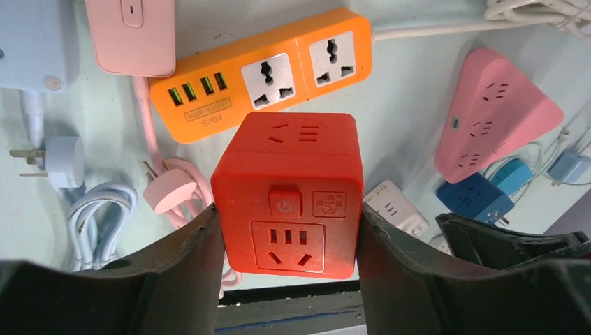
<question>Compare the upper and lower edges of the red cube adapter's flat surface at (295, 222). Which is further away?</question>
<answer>lower</answer>
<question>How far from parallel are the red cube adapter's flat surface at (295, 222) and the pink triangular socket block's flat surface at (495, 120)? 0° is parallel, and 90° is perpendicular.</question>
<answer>13 deg</answer>
